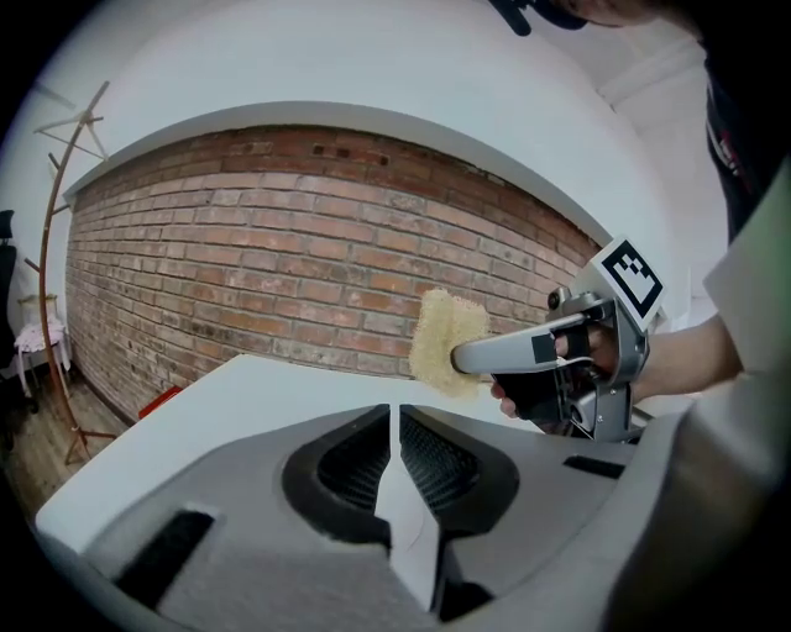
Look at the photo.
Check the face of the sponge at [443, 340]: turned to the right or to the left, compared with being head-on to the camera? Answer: Right.
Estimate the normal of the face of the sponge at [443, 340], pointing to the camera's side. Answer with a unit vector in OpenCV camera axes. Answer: [0.10, -0.18, -0.98]
